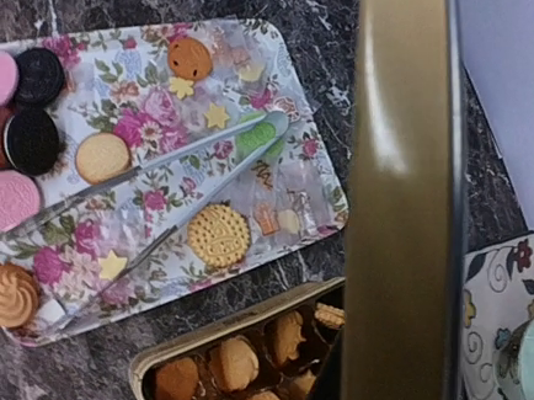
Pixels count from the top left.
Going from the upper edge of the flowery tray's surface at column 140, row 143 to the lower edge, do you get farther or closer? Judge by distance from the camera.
closer

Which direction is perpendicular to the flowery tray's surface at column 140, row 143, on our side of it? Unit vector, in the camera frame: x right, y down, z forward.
[0.34, -0.24, -0.91]

